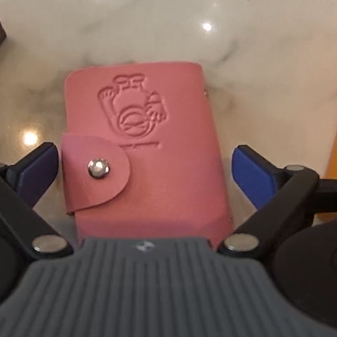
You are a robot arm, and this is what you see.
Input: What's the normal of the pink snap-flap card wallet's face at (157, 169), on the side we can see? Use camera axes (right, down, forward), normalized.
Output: [0.13, -0.21, -0.97]
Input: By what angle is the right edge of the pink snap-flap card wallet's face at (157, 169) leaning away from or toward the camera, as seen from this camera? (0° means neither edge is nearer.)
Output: Away from the camera by 6°.
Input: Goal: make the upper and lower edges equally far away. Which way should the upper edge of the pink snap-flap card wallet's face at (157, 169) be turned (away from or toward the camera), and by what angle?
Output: Turn it toward the camera by 12°.
